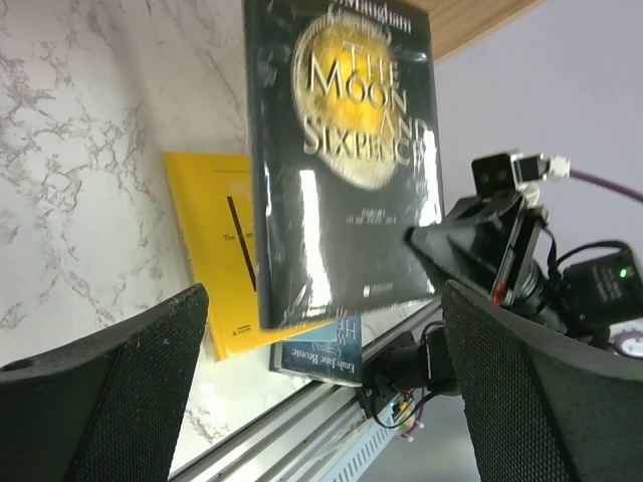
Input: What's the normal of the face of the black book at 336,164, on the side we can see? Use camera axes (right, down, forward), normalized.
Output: [0.57, -0.04, -0.82]
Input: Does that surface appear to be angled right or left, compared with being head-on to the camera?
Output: right
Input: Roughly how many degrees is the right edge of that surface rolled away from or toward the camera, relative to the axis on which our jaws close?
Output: away from the camera by 36 degrees
